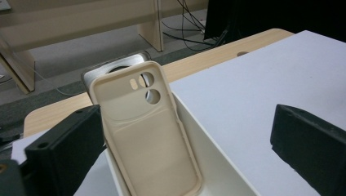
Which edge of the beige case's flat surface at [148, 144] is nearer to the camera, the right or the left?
left
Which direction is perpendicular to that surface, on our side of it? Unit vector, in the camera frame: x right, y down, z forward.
x=0.33, y=-0.02, z=-0.94
